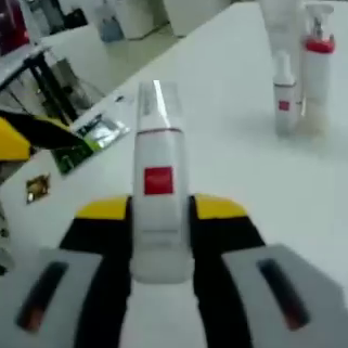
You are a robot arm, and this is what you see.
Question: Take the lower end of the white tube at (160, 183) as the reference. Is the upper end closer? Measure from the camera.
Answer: no

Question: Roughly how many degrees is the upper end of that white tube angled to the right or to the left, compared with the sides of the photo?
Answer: 0°

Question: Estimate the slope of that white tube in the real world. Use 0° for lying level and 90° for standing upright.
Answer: 19°

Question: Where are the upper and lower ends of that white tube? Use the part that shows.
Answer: (160, 80) and (160, 283)

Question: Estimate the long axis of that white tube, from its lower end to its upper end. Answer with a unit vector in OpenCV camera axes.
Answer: x=-0.03, y=-0.95, z=0.32

